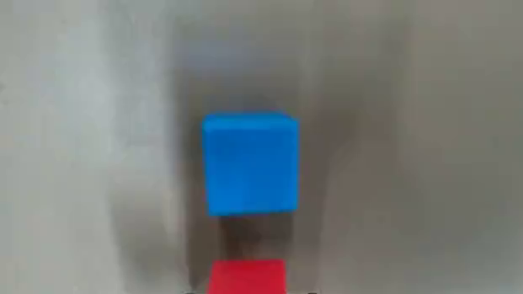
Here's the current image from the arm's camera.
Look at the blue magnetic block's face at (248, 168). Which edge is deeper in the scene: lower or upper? lower
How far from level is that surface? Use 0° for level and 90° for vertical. 1 deg
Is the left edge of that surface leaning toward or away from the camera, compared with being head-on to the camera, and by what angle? toward by 3 deg
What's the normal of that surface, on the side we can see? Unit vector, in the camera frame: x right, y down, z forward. x=0.08, y=0.17, z=-0.98
